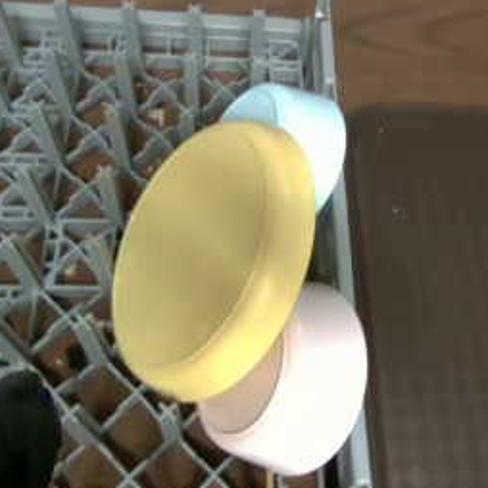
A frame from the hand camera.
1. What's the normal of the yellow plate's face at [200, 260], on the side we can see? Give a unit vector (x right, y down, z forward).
[-0.73, -0.28, -0.62]
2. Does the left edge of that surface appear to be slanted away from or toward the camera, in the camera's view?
away
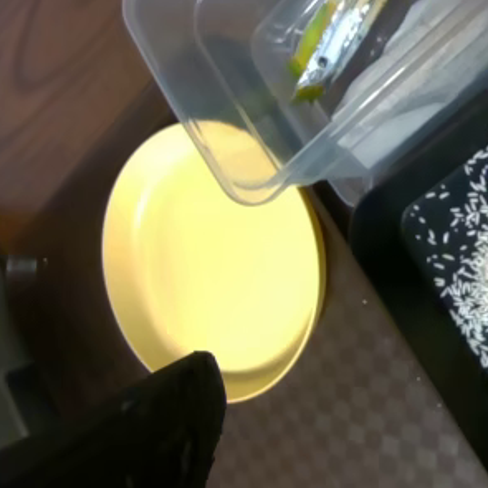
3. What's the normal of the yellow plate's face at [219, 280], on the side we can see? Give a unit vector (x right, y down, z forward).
[-0.68, 0.12, -0.73]
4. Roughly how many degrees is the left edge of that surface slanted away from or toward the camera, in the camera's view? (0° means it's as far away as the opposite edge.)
45° away
